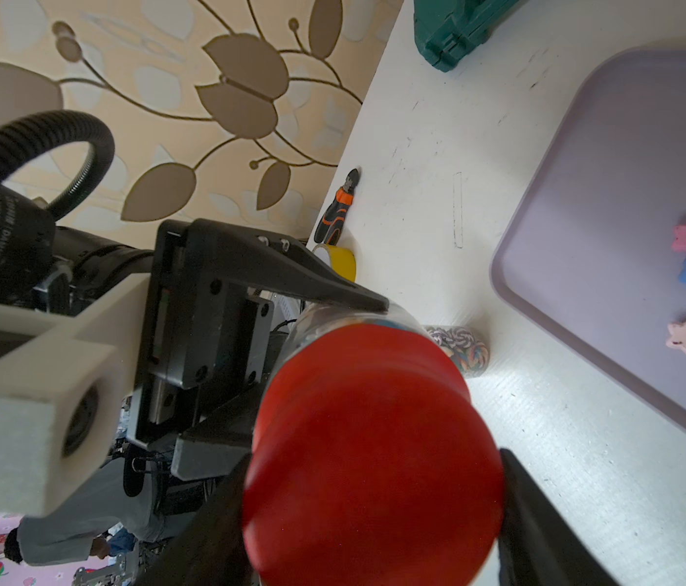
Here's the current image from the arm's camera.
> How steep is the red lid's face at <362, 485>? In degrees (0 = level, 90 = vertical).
59°.
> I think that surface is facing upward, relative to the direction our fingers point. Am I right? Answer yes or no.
Yes.
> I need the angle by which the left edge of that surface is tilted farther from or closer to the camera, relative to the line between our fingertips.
6° closer.
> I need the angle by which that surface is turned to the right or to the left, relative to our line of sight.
6° right.
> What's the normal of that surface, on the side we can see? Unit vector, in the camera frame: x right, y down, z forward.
(0.04, -0.07, -1.00)
